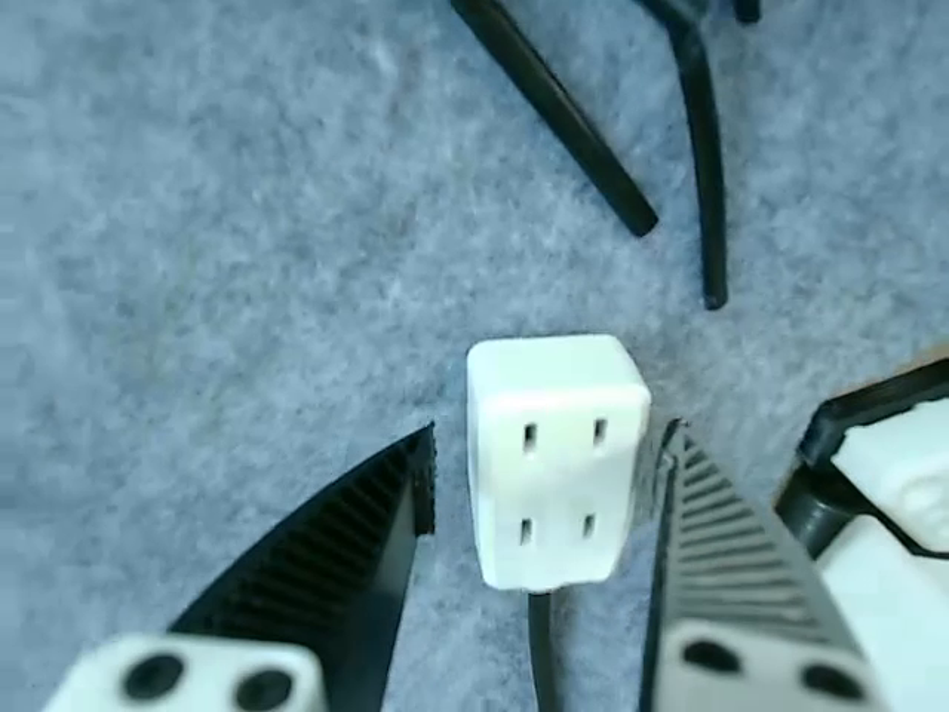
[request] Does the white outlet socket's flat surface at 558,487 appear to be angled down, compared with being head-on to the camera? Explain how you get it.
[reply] Normal (right, down, forward): (0.11, 0.51, -0.85)
Result: Yes.
